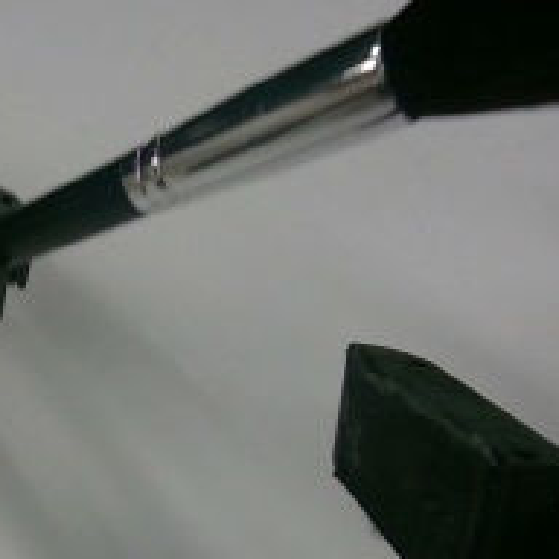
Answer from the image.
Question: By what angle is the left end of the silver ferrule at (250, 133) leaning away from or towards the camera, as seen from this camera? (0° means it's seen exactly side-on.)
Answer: 31 degrees away

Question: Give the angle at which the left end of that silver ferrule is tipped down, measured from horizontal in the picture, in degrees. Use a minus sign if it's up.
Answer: 23

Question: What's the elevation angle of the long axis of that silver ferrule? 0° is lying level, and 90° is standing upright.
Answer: 31 degrees

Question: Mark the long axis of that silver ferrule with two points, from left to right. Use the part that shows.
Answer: (124, 186) and (394, 72)

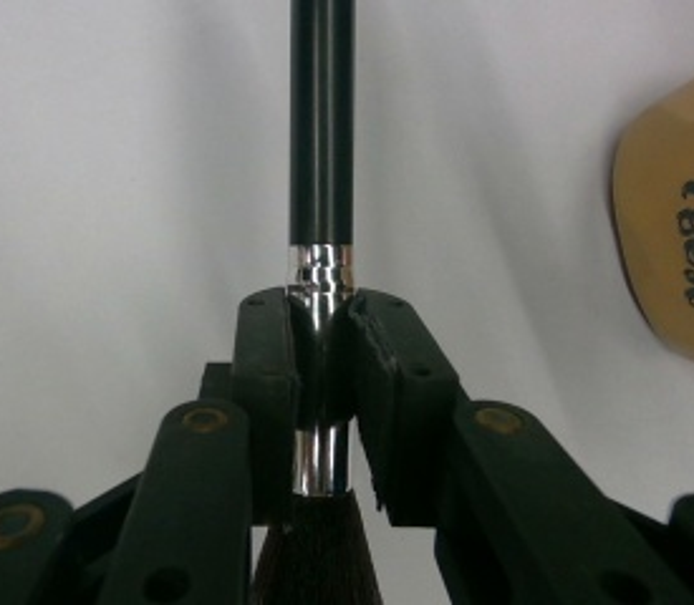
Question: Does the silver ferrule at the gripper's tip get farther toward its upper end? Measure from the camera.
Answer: no

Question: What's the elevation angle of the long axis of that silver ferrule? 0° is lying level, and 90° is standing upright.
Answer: 0 degrees

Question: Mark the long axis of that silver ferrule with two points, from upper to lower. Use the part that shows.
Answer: (314, 246) and (324, 495)

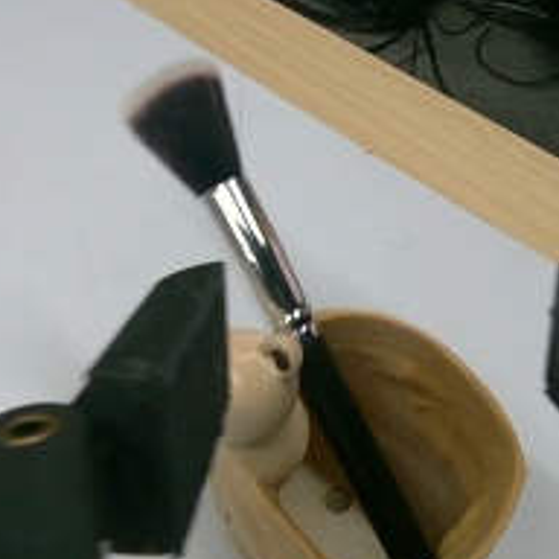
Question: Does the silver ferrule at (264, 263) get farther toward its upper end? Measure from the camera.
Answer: yes

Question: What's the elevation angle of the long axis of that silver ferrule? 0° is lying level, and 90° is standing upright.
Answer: 24 degrees

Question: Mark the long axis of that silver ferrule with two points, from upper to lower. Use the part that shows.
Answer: (223, 181) and (305, 343)

